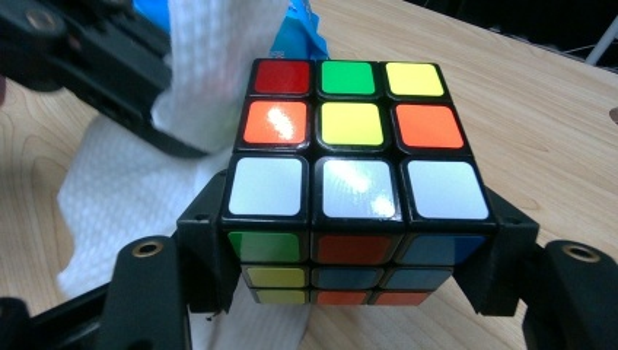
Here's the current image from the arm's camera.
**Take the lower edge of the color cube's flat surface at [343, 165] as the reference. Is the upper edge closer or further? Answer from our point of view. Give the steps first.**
Normal (right, down, forward): (0.01, -0.54, -0.84)
Result: further

